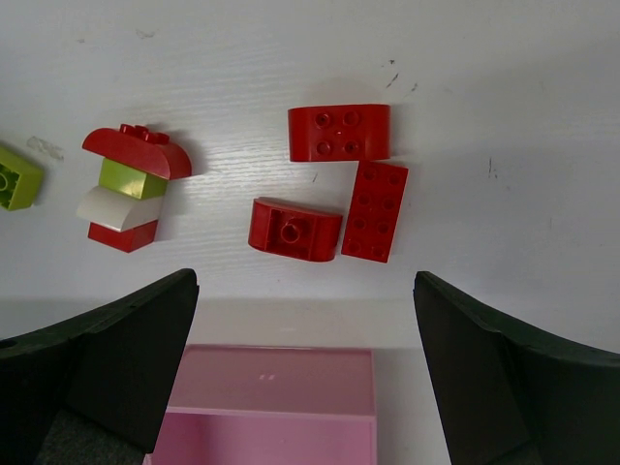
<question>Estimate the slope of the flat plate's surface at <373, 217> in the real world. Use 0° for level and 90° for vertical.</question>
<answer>1°.</answer>
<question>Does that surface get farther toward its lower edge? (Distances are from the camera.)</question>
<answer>Yes.</answer>
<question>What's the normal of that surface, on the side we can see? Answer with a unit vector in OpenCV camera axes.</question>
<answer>(-0.13, 0.21, -0.97)</answer>
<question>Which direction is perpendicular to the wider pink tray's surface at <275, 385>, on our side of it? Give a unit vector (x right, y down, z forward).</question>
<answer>(-0.05, -0.98, -0.18)</answer>
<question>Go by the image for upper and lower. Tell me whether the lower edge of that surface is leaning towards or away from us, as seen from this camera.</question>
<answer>Towards us.</answer>
